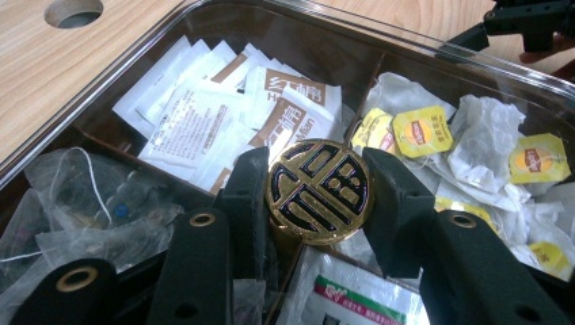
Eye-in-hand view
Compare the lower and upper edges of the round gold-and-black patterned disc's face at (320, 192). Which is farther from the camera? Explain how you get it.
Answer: Normal (right, down, forward): x=-0.04, y=-0.42, z=-0.91
Result: The upper edge
